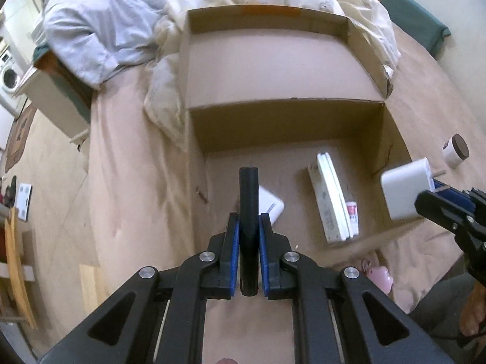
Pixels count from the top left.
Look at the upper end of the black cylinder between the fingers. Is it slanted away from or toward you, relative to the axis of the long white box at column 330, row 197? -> toward me
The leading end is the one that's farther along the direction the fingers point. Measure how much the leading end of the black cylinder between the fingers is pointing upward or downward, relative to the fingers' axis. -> 69 deg upward
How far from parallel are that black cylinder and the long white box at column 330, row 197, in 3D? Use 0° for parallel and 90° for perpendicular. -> 18 deg
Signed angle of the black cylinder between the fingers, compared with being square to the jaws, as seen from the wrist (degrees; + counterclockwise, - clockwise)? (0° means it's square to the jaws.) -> 0
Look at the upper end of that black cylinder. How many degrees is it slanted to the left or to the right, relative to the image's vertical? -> 0 deg
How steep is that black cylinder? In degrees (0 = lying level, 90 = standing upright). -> 17 deg
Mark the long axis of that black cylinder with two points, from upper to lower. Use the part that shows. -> column 249, row 167 and column 248, row 296
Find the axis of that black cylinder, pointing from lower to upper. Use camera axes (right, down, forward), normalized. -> [0.00, -1.00, 0.02]
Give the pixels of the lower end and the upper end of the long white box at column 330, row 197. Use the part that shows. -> column 339, row 242 and column 317, row 153
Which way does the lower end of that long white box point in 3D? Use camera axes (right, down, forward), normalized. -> [0.15, 0.95, -0.29]
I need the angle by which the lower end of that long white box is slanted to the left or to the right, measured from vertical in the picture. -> 14 deg to the right
